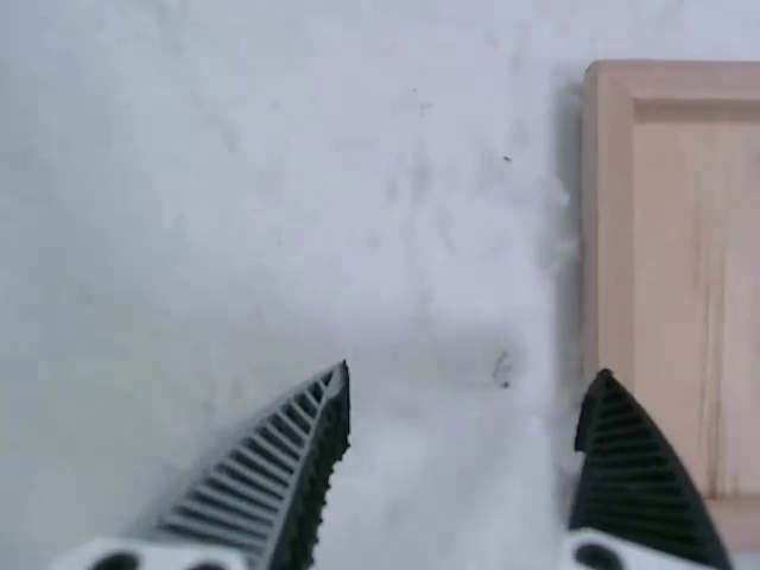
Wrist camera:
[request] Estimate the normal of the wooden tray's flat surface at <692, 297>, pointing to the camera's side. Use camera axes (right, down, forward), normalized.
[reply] x=0.02, y=-0.03, z=-1.00
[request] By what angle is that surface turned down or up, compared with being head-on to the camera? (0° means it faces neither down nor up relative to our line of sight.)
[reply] 0°.
